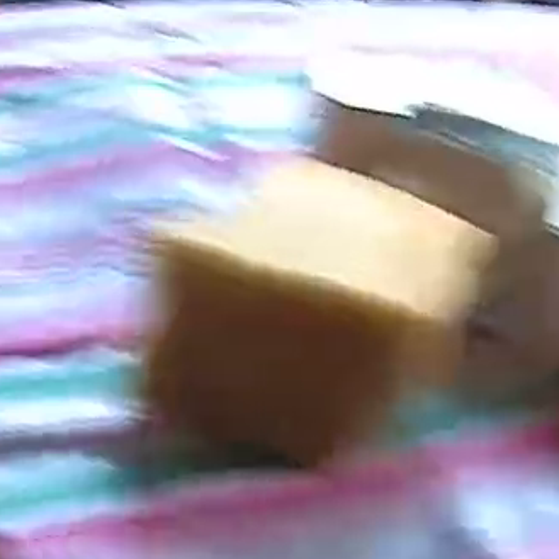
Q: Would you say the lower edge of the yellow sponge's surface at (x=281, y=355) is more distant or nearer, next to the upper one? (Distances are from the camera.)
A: More distant
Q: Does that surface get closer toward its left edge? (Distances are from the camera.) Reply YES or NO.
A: NO
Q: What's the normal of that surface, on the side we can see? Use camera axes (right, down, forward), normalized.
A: (-0.19, 0.43, -0.88)
